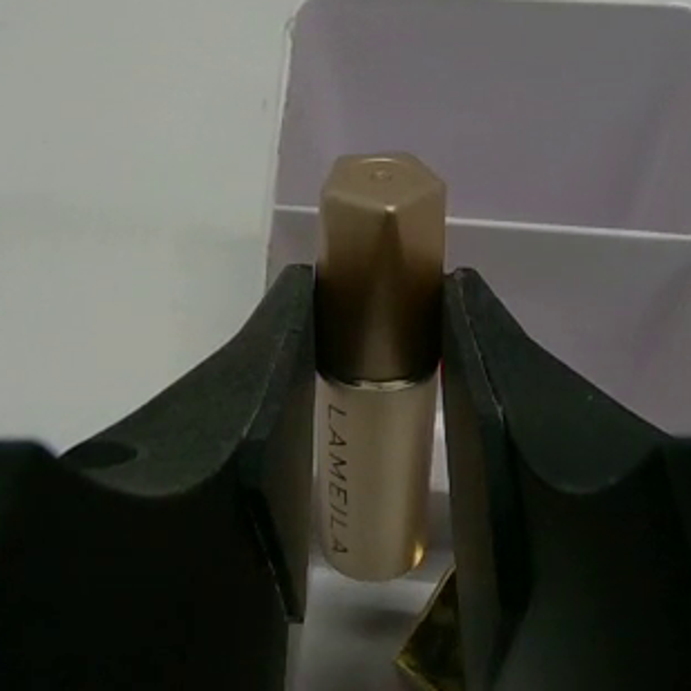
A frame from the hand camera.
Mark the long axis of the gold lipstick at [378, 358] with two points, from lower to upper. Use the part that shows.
[376, 580] and [381, 155]

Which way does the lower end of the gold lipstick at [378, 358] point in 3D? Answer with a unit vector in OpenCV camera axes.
(0.01, 0.87, 0.50)

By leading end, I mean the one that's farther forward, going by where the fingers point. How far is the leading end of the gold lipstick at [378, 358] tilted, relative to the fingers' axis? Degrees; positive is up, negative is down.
59

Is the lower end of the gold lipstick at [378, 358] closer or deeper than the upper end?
deeper

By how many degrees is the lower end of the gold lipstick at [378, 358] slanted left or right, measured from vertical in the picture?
1° left

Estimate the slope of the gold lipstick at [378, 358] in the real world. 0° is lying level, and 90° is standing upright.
54°

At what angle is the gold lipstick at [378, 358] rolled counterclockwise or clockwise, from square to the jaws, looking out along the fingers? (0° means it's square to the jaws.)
1° clockwise

